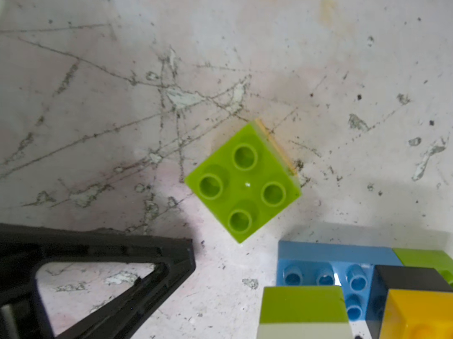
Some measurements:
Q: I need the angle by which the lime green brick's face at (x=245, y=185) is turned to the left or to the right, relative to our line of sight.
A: 7° left
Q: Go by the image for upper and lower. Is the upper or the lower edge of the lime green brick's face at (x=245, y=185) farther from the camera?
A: lower
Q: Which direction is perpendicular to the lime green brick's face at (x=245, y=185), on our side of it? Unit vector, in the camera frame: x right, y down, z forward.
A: x=-0.19, y=0.16, z=-0.97
